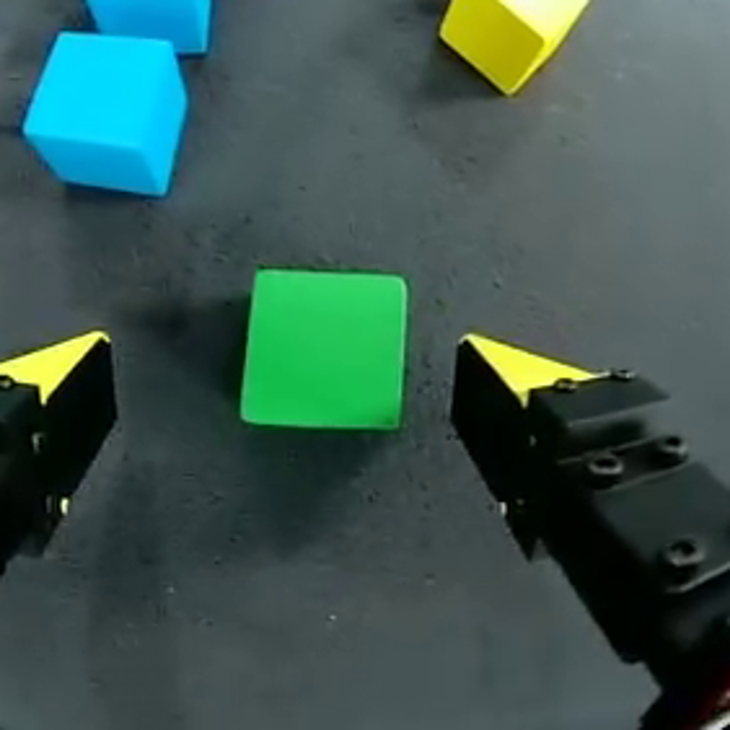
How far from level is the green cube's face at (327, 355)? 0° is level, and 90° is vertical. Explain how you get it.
Normal (right, down, forward): [0.13, -0.04, -0.99]
Up: [0.16, -0.05, -0.99]
Result: 2 degrees
